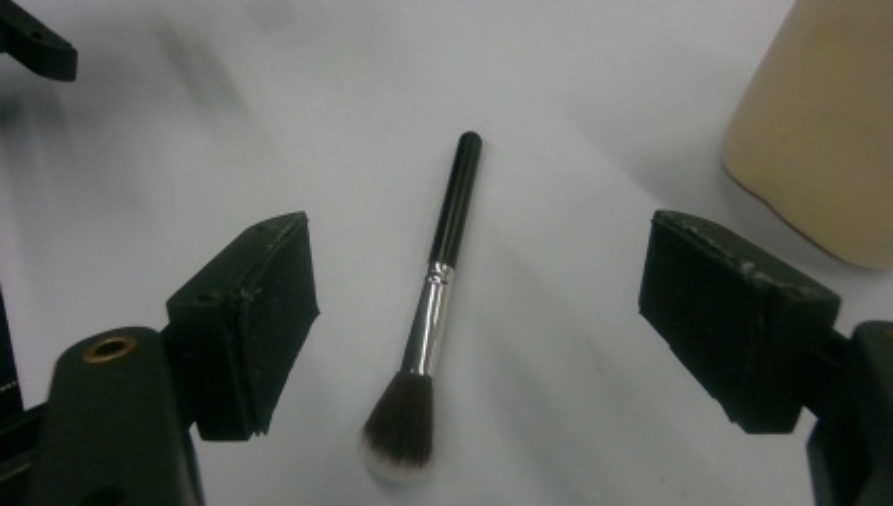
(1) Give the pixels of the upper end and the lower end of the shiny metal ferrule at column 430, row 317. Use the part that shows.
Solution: column 442, row 262 and column 416, row 373
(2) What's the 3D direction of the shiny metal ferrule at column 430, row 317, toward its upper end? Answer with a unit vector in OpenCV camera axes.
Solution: (0.20, -0.85, 0.49)
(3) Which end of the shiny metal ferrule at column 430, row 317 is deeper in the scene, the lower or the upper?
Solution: Upper
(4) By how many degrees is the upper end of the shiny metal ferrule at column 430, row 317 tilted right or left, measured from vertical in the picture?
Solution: 13 deg right
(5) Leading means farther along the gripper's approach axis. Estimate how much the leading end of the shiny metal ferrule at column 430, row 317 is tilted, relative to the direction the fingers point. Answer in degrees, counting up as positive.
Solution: 42
